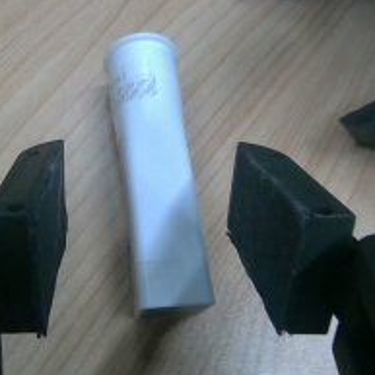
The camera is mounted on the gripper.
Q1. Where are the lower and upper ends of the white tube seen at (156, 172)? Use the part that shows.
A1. (178, 314) and (134, 34)

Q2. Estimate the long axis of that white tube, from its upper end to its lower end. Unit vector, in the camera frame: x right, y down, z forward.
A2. x=0.17, y=0.91, z=-0.37

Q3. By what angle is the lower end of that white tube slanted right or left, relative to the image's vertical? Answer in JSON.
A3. {"direction": "right", "degrees": 9}

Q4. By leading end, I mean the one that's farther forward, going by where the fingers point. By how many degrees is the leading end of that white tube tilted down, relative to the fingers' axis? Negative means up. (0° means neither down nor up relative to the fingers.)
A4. -46

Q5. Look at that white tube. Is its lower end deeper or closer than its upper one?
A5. Closer

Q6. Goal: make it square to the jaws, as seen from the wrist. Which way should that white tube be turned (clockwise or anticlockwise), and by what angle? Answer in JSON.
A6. {"turn": "clockwise", "degrees": 7}

